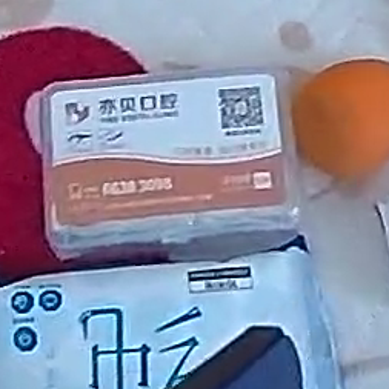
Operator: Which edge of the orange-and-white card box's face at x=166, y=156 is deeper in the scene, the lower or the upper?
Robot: The upper edge
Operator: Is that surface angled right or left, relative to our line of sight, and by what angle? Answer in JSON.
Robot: {"direction": "left", "degrees": 4}
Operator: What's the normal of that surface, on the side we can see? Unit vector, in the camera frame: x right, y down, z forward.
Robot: [-0.05, -0.27, -0.96]
